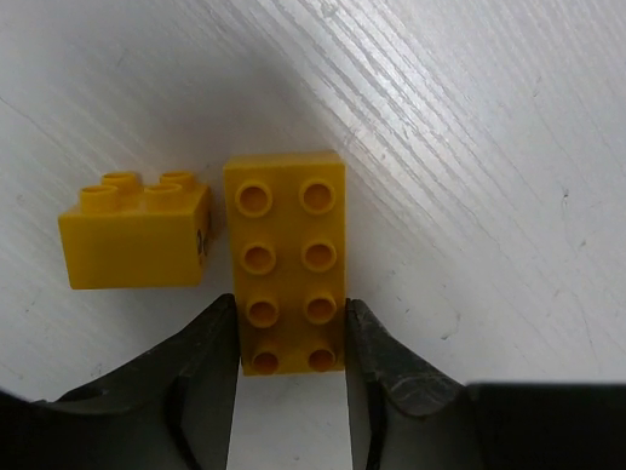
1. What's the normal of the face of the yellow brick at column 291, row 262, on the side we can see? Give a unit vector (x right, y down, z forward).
[0.03, 0.31, -0.95]
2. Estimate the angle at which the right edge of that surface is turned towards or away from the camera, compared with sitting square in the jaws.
away by 2 degrees
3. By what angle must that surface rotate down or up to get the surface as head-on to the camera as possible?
turn it up by 21 degrees
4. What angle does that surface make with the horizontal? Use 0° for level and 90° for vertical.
2 degrees
